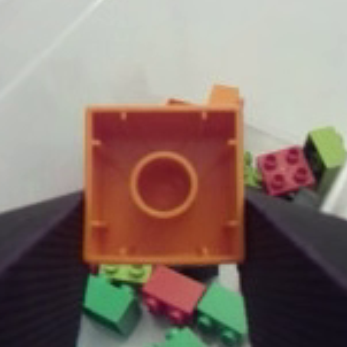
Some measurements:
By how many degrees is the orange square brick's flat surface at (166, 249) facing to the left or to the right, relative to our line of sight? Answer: 0 degrees
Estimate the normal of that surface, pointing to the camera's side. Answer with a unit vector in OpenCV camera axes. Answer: (0.01, -0.16, -0.99)
